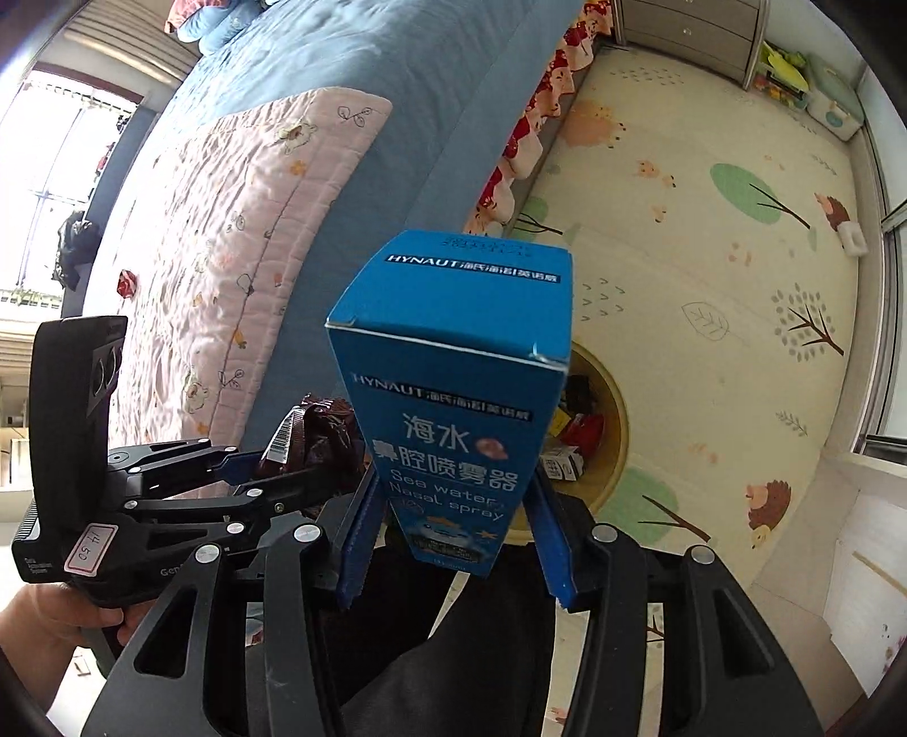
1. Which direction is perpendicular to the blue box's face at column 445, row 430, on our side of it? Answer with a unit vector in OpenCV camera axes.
(-0.25, 0.65, -0.72)
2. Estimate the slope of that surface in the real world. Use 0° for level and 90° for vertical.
44 degrees
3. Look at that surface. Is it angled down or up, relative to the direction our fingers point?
down
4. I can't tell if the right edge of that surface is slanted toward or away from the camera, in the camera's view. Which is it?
toward
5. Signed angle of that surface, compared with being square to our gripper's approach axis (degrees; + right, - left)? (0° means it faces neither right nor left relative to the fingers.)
-17
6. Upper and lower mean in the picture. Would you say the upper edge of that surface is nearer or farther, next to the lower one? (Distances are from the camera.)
nearer
